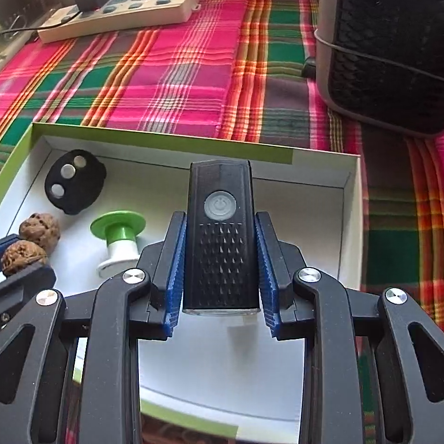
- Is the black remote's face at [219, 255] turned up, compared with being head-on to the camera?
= yes
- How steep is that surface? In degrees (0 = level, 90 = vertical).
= 3°
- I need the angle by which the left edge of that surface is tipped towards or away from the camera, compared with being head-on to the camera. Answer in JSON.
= {"direction": "away", "degrees": 5}
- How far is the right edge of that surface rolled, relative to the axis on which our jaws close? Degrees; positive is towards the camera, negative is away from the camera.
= 5
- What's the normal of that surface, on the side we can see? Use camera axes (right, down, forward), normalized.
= (-0.07, -0.37, -0.93)
